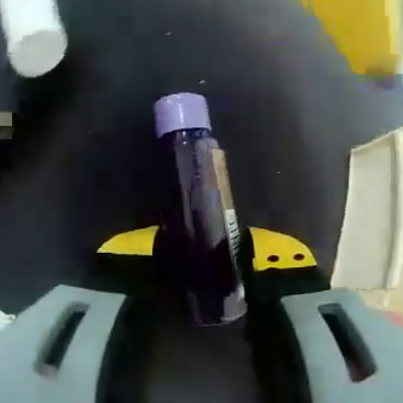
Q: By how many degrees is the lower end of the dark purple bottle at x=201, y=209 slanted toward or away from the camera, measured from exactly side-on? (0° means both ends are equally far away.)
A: 0 degrees.
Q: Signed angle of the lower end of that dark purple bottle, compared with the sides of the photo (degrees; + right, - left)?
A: 8
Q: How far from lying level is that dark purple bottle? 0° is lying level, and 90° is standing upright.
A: 0 degrees.
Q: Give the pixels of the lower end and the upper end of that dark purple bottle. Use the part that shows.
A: x=220, y=324 and x=185, y=92
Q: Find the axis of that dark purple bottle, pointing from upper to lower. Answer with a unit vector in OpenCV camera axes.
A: x=0.14, y=0.99, z=-0.04
